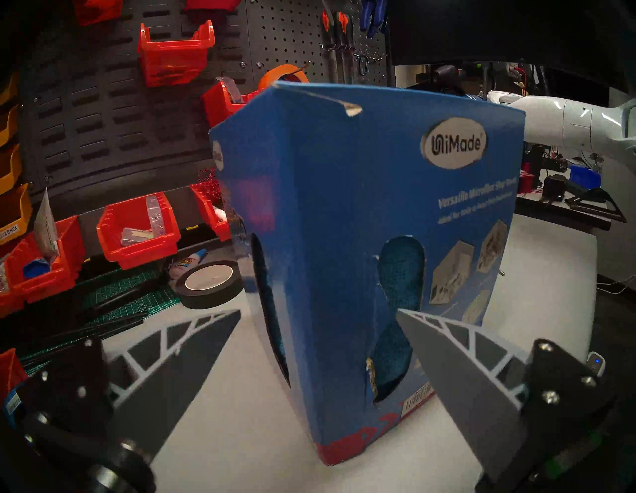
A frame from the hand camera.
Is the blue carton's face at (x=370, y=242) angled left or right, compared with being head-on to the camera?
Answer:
Right
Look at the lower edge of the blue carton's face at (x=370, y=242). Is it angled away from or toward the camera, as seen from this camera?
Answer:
Away
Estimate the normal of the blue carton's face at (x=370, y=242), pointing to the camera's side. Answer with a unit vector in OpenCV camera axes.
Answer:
(0.48, 0.31, -0.82)
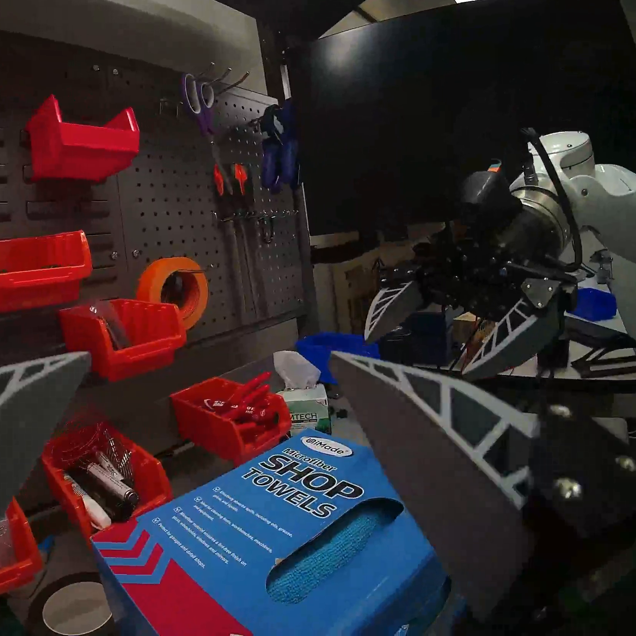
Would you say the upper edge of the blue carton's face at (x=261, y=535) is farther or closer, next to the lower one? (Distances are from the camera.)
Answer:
Farther
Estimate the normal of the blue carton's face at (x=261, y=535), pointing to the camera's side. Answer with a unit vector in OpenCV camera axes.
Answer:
(-0.11, -0.98, -0.18)
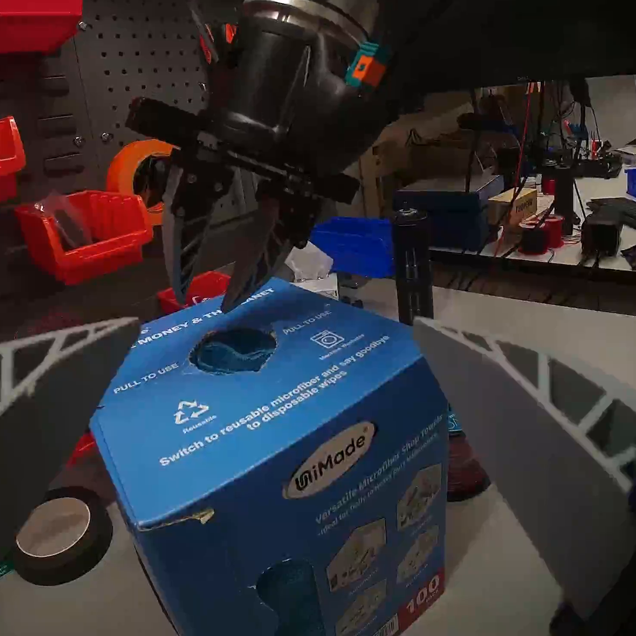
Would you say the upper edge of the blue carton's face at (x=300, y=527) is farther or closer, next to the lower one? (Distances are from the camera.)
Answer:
Closer
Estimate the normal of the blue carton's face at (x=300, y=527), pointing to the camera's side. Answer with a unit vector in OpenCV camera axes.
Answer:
(0.65, 0.26, -0.72)
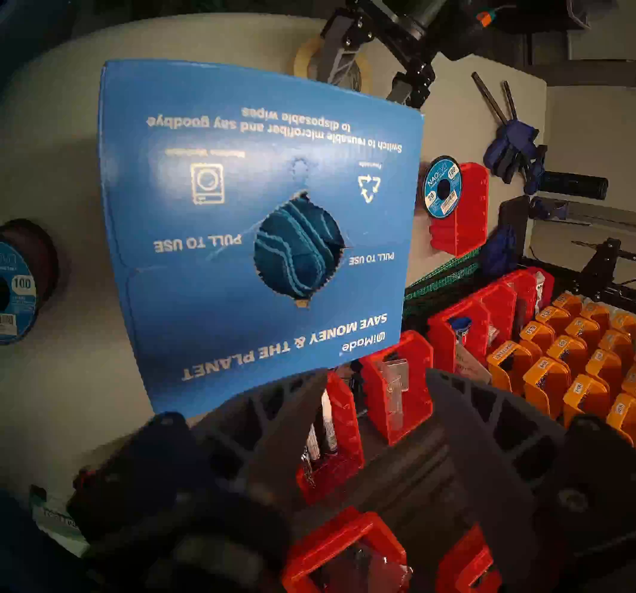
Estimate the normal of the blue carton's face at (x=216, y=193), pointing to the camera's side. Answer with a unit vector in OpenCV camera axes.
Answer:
(0.47, 0.33, -0.82)
